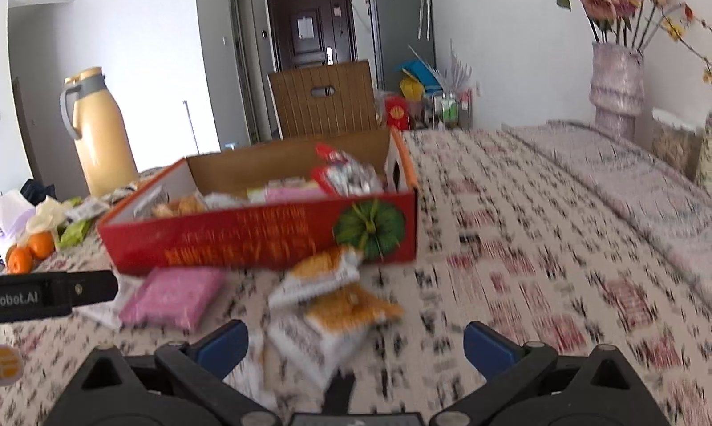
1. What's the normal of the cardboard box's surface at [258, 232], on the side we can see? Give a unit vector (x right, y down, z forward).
x=-0.02, y=0.48, z=-0.87
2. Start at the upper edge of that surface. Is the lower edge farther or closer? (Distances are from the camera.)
farther
